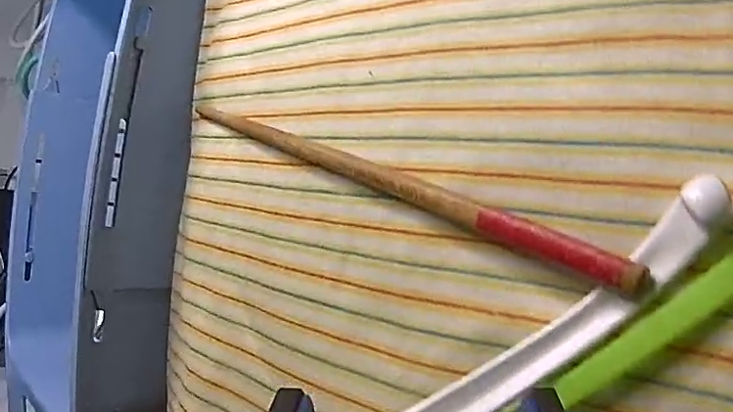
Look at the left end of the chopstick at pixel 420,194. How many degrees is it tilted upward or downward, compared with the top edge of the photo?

21° upward

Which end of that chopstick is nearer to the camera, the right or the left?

the right end

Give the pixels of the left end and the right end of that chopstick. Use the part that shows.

194,109 and 644,284

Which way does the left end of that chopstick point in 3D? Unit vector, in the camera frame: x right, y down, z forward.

[-0.64, -0.28, 0.71]

